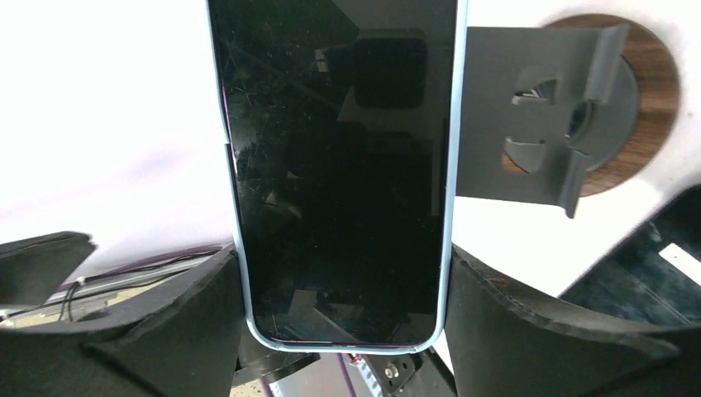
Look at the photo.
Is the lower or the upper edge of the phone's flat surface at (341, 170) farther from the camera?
lower
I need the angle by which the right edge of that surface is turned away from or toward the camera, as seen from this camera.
toward by 5 degrees
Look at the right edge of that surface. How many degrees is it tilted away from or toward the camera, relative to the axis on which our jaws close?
toward by 3 degrees
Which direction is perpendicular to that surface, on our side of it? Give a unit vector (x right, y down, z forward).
(-0.06, 0.26, -0.96)
